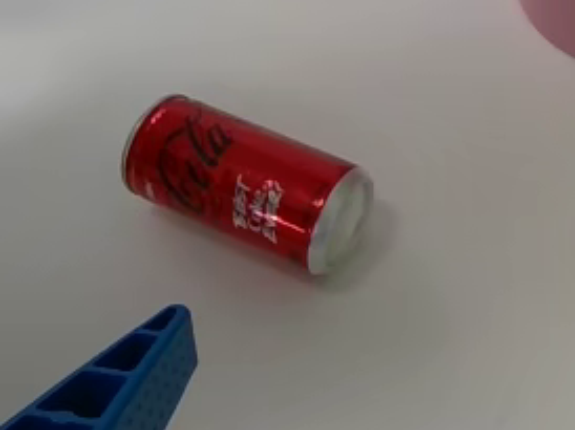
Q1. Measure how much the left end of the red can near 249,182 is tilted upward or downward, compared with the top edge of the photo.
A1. Up by 24 degrees.

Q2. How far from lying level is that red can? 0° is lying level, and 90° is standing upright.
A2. 1 degree.

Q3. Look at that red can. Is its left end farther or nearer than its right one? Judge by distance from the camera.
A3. Farther.

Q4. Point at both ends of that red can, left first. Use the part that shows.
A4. 132,130 and 360,231

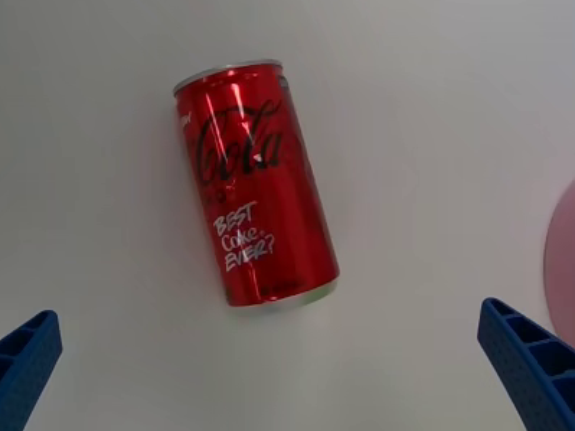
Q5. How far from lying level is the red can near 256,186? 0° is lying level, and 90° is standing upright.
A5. 1 degree.

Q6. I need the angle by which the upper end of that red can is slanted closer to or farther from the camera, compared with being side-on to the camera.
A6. Farther by 4 degrees.

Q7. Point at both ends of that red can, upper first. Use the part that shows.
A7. 228,65 and 285,308

